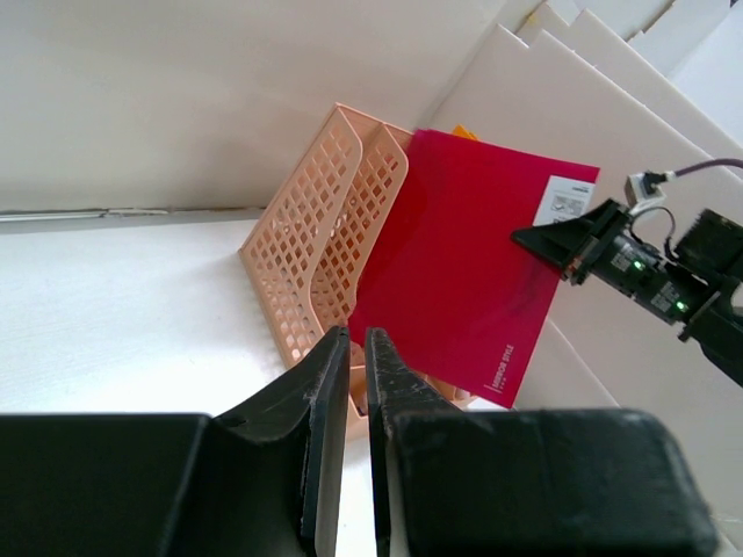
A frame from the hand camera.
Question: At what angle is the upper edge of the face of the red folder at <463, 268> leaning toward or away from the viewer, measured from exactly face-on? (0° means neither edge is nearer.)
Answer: 11 degrees away

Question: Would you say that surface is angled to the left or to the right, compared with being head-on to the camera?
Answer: left

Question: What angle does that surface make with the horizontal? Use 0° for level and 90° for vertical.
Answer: 67 degrees

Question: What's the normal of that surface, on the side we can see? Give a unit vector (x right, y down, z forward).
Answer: (-0.36, -0.17, -0.92)

